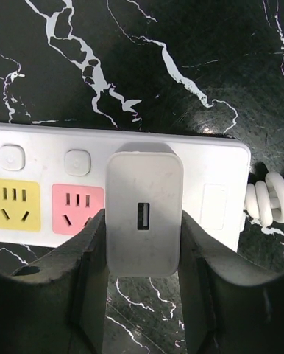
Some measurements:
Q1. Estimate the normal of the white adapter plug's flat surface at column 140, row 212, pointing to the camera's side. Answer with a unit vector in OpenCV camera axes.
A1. [0.03, 0.19, -0.98]

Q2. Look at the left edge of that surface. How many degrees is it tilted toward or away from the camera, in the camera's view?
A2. Toward by 2 degrees

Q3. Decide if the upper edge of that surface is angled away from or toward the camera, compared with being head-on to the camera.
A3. Toward

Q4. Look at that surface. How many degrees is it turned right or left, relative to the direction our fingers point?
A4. Right by 4 degrees

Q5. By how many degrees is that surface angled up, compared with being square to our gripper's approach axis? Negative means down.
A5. 38

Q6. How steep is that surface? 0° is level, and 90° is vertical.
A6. 8 degrees

